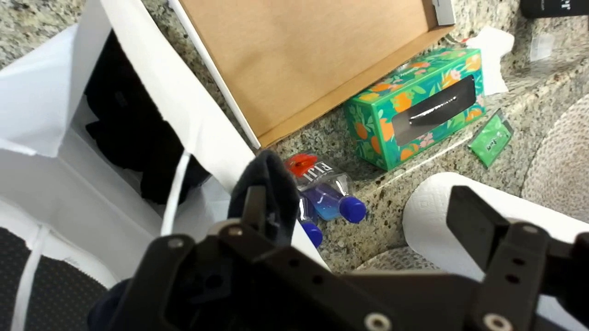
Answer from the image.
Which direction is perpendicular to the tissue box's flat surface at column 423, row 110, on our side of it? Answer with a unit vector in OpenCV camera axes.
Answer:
[0.39, 0.27, -0.88]
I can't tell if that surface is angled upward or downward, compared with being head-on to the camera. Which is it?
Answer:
down
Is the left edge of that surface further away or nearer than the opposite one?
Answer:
nearer
